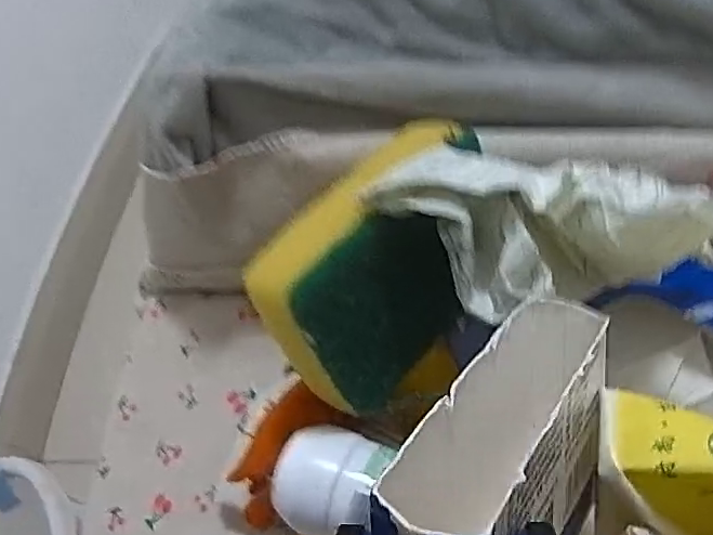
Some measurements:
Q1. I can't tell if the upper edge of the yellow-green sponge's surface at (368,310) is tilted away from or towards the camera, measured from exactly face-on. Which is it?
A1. towards the camera

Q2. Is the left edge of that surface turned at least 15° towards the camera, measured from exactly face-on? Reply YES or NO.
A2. YES

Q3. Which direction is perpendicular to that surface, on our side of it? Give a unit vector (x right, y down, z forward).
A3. [0.50, 0.31, -0.81]

